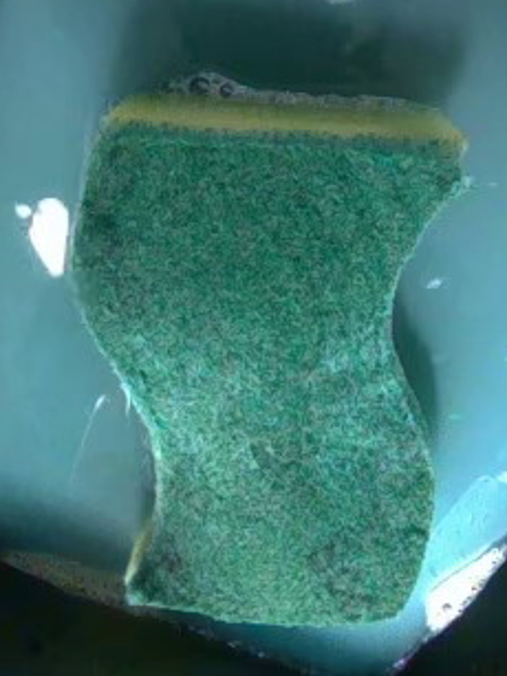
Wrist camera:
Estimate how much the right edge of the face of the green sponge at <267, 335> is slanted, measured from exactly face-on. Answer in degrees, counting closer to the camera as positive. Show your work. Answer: Normal (right, down, forward): [0.01, 0.49, -0.87]
Result: -2
